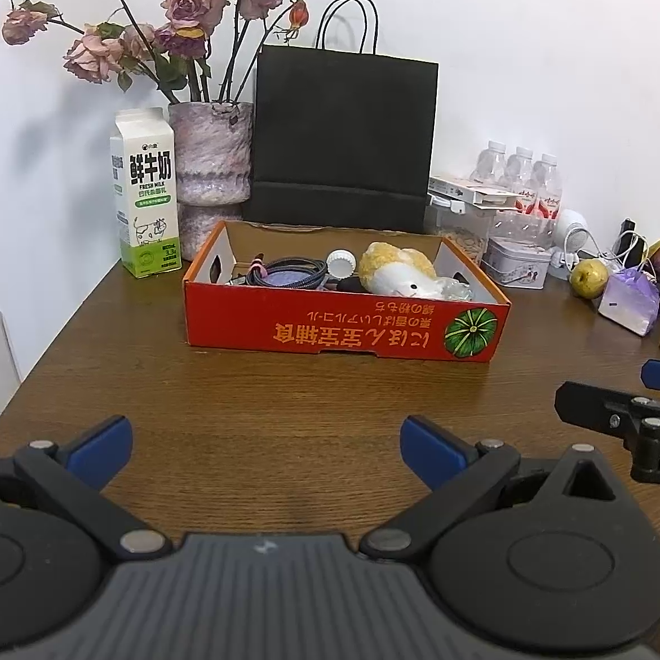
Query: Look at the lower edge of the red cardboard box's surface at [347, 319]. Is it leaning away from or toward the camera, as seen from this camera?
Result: Away from the camera
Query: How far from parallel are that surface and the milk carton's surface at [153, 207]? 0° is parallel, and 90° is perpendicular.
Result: 38 degrees
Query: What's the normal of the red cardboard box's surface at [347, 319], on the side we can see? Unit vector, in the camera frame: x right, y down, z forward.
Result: (0.06, 0.54, -0.84)
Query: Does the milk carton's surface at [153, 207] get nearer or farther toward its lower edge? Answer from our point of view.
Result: Farther
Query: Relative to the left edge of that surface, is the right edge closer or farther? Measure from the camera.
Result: Farther
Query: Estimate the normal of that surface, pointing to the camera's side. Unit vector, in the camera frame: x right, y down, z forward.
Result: (0.67, 0.42, -0.62)
